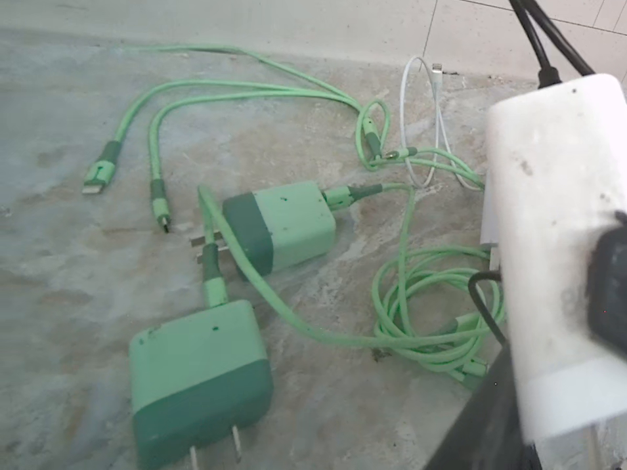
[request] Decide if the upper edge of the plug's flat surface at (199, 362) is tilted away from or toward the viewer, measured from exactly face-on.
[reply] Away from the viewer
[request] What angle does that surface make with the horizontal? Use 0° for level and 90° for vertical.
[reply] 2°
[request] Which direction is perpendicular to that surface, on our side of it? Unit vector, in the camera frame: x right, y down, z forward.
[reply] [0.08, -0.63, -0.77]
